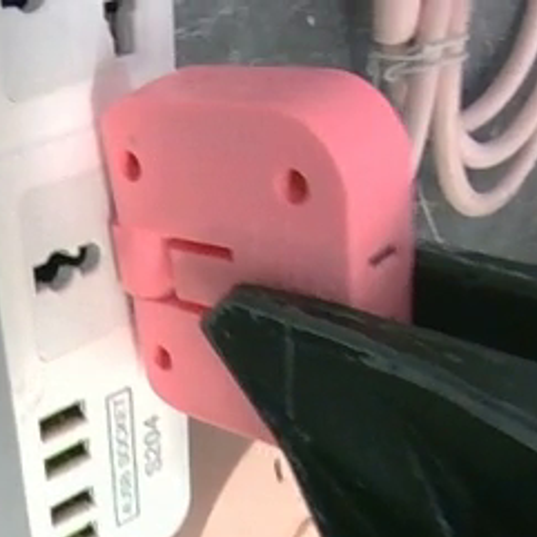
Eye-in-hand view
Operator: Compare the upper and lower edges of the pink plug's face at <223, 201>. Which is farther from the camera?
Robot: Lower
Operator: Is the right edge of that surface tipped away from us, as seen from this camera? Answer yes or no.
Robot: No
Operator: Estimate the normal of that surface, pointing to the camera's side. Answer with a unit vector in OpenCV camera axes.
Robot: x=-0.64, y=0.36, z=-0.68
